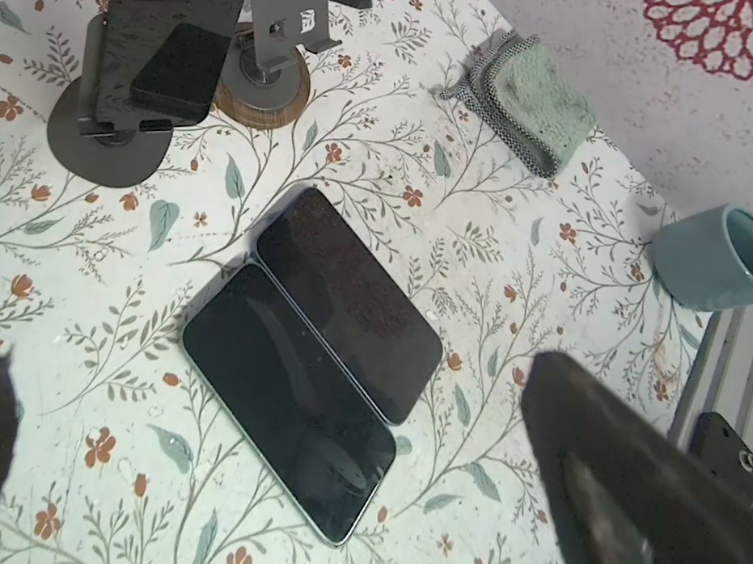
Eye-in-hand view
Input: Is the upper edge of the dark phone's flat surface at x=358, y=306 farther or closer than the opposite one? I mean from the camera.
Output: Farther
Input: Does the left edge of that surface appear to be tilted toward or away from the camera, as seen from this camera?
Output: Toward
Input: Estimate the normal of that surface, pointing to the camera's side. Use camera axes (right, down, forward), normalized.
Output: [0.49, -0.19, -0.85]
